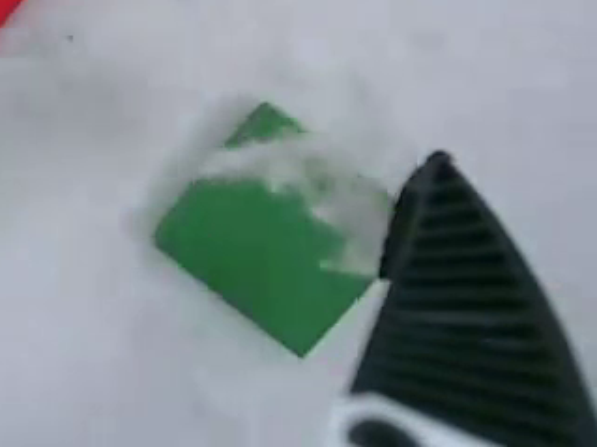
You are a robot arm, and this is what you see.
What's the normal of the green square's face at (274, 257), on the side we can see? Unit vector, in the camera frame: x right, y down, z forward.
(0.11, 0.27, -0.96)

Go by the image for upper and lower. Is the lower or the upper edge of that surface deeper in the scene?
lower

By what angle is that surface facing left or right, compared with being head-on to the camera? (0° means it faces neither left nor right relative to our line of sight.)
right by 5°

